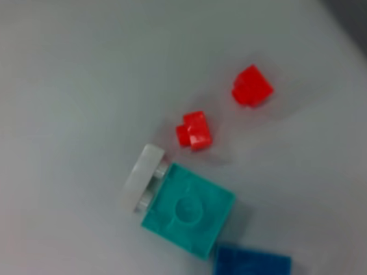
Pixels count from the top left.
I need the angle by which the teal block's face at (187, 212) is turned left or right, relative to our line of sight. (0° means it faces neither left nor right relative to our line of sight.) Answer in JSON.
{"direction": "right", "degrees": 3}

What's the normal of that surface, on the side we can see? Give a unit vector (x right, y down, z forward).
x=0.05, y=-0.14, z=-0.99

